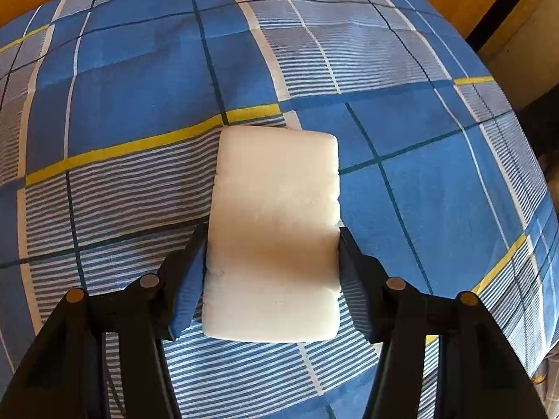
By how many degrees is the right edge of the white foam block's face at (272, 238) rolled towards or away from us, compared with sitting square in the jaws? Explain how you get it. Normal (right, down, forward): x=0.09, y=-0.18, z=-0.98
Line between the fingertips: x=1.00, y=0.00, z=0.03
Result: 4 degrees away
